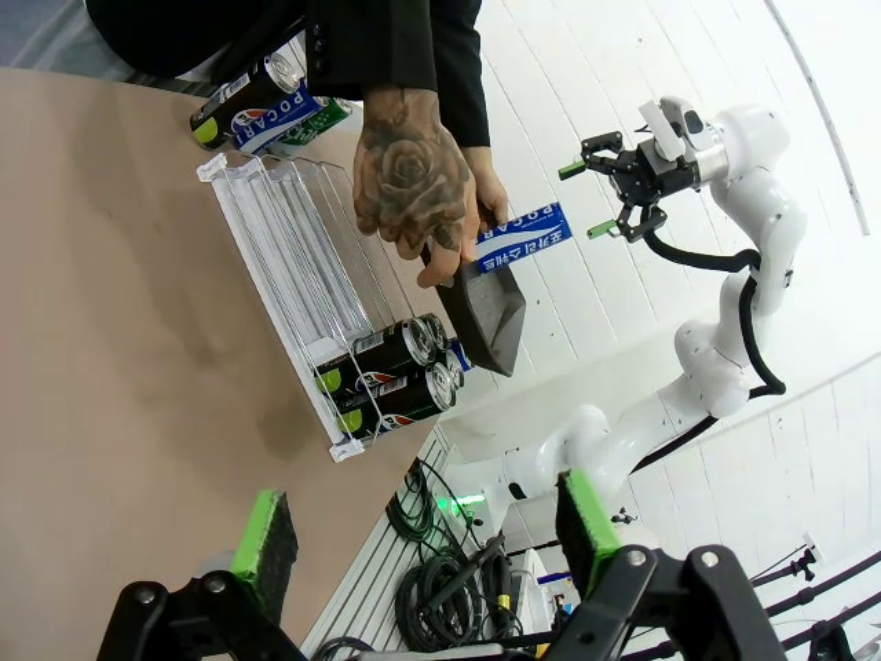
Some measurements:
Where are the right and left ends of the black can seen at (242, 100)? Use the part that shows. (292, 66) and (194, 137)
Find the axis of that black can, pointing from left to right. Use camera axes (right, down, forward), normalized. (0.89, -0.33, -0.32)
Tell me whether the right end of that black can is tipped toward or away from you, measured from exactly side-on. Toward.
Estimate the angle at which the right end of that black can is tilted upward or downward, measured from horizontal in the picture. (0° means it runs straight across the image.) Up by 36 deg.
